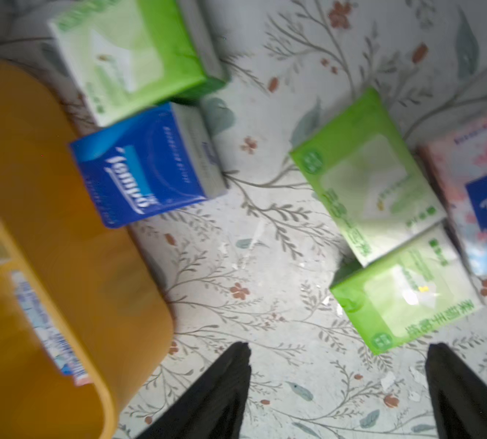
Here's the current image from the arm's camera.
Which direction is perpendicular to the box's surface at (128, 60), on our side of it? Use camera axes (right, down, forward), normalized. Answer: (-0.44, 0.28, -0.85)
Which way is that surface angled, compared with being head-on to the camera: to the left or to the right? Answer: left
